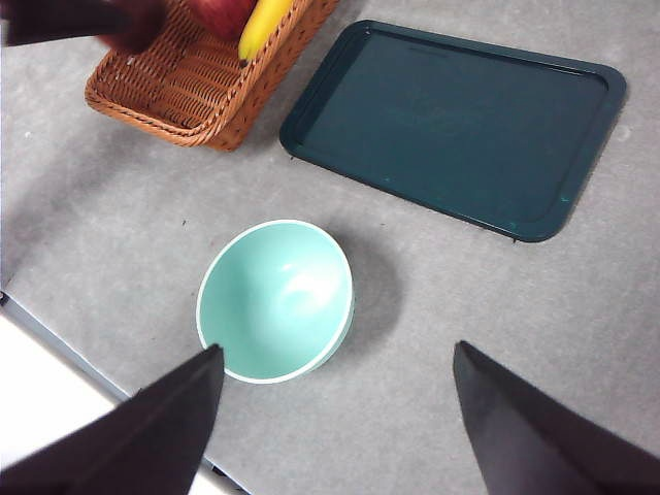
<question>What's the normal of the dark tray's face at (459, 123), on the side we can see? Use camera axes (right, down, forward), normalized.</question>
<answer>[-0.32, -0.38, -0.87]</answer>
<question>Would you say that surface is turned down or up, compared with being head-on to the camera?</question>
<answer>Up</answer>
